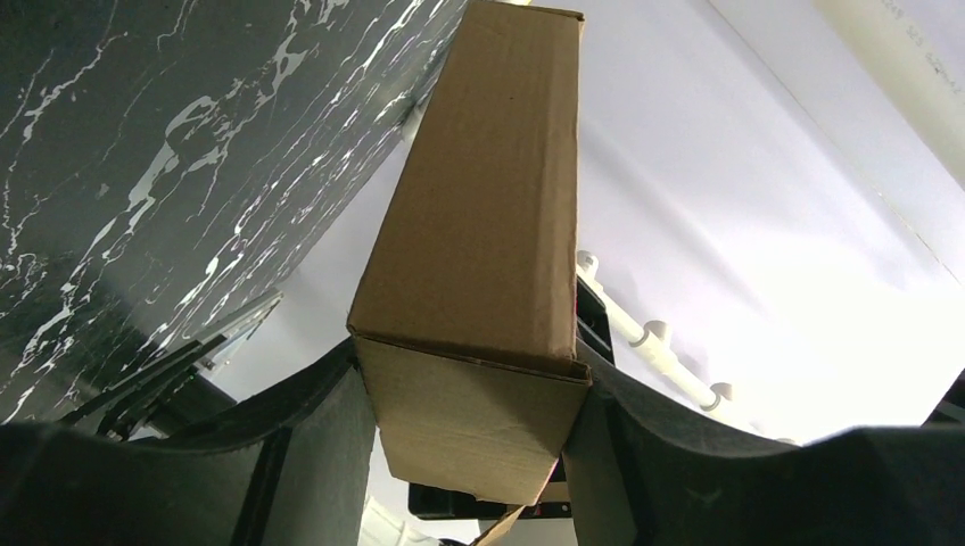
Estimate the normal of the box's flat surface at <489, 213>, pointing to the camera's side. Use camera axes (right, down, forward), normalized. x=0.06, y=-0.57, z=-0.82
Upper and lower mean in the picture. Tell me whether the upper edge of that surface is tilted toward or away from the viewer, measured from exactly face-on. away
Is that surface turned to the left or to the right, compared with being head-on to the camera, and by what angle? 6° right
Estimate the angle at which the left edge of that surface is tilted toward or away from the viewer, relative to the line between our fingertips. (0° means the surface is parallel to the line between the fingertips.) 3° toward
